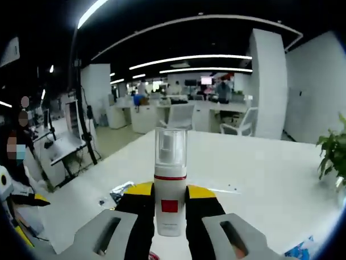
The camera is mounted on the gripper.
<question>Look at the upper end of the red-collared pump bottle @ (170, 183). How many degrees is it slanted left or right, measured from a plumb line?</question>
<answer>Right by 6°</answer>
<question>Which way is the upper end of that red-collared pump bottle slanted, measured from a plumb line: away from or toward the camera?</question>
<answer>Away from the camera</answer>
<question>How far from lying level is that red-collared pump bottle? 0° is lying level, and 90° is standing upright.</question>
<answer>70°</answer>
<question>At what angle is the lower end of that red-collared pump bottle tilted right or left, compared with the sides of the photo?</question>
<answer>Left by 1°</answer>
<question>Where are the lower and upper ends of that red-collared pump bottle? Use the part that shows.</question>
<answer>(168, 236) and (171, 128)</answer>
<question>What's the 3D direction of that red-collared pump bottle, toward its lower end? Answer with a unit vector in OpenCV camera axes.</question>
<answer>x=-0.03, y=1.00, z=0.01</answer>
